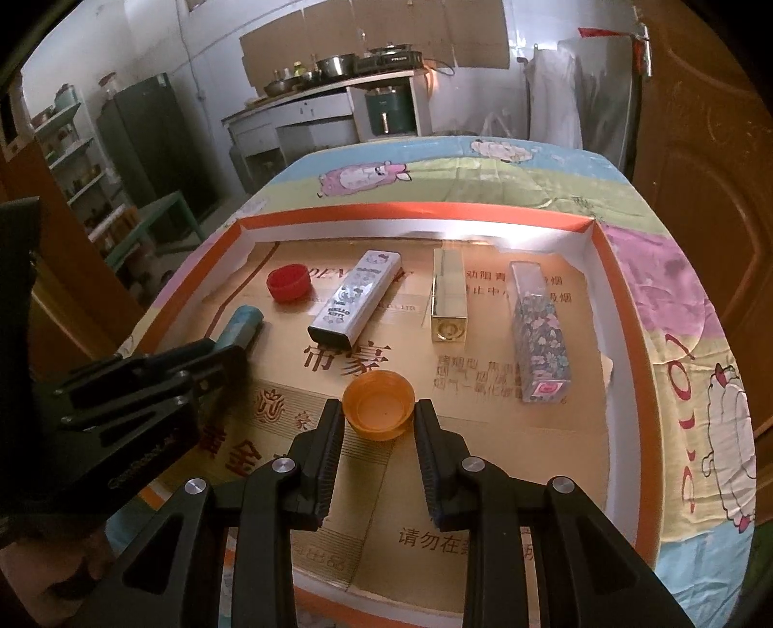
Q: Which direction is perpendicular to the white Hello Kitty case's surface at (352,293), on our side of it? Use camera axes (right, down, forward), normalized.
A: x=-0.12, y=-0.72, z=-0.68
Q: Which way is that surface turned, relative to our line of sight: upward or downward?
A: upward
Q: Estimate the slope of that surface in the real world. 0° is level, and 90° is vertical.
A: 7 degrees
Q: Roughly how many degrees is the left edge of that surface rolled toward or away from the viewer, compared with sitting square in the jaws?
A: 8 degrees away from the viewer
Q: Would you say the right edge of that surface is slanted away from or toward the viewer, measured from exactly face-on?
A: toward the viewer
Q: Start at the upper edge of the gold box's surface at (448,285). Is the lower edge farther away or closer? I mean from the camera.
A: closer
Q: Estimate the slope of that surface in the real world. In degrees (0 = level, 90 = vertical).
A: 5 degrees
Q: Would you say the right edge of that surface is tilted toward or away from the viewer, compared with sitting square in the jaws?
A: toward the viewer
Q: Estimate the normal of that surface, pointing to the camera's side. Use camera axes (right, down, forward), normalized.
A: x=-0.18, y=-0.70, z=-0.70
